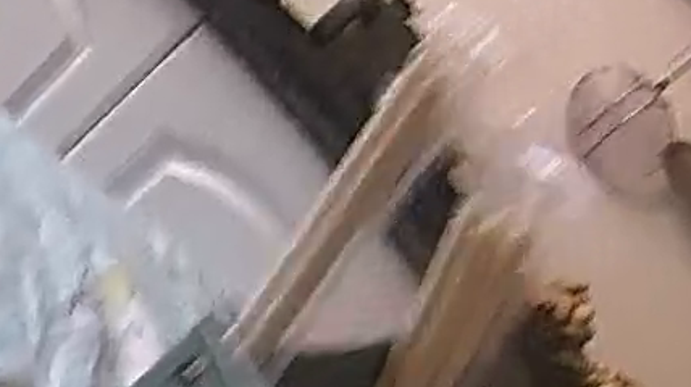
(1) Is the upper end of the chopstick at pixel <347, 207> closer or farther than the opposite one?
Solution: closer
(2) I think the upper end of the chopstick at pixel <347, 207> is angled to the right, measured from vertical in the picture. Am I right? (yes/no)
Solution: yes
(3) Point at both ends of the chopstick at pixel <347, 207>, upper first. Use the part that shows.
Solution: <447, 59> and <241, 355>
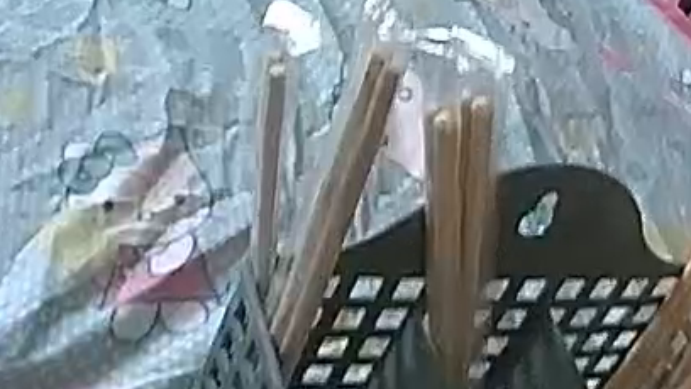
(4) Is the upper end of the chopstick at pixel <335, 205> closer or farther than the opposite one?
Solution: closer
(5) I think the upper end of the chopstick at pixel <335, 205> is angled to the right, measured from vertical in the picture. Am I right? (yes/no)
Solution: yes
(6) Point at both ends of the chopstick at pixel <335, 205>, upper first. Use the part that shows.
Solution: <387, 48> and <280, 361>
